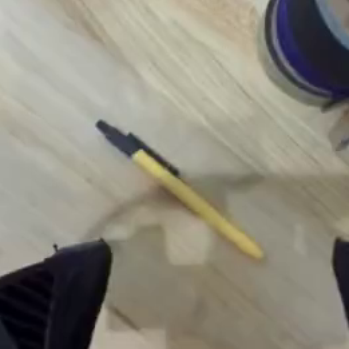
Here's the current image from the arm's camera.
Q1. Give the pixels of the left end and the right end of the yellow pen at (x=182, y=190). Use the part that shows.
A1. (x=100, y=119) and (x=261, y=258)

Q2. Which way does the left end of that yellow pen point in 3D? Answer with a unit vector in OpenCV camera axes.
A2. [-0.75, -0.65, 0.04]

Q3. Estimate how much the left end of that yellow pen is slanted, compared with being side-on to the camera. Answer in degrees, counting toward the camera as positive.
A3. 0

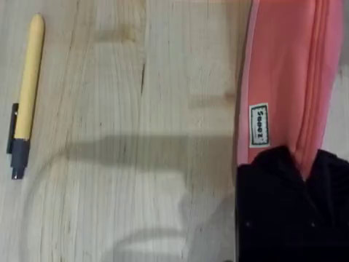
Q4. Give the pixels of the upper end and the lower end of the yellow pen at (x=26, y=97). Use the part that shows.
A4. (x=40, y=14) and (x=13, y=179)

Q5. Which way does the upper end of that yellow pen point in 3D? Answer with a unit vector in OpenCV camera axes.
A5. [0.07, -0.98, 0.16]

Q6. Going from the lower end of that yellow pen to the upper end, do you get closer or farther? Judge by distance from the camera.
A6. Farther

